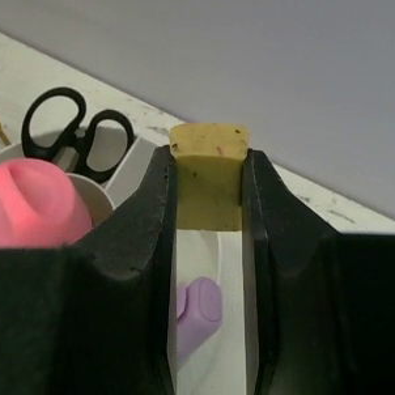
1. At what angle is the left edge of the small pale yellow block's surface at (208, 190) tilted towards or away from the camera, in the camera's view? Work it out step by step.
Normal (right, down, forward): x=-0.05, y=0.76, z=-0.65
Result: away by 3 degrees
